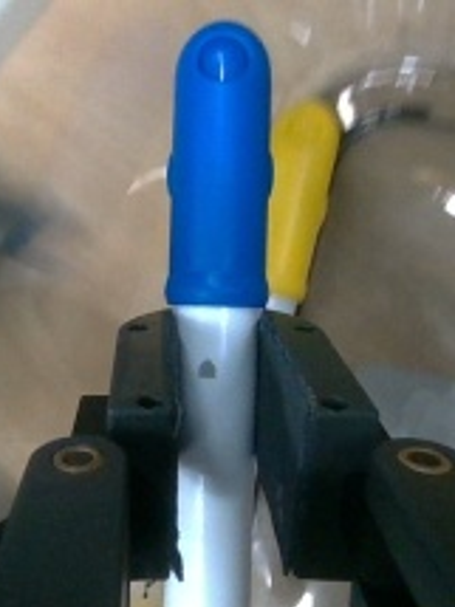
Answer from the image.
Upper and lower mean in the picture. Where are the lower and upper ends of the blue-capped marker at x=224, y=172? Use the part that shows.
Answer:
x=222, y=305 and x=226, y=23
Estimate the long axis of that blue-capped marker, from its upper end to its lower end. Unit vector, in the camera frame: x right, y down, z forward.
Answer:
x=-0.01, y=1.00, z=0.06
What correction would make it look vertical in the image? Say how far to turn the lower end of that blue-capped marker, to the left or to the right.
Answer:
turn it 1° to the right
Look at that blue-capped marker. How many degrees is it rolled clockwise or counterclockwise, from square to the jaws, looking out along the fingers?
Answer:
0°
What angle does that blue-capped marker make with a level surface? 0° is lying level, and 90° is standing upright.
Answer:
6°
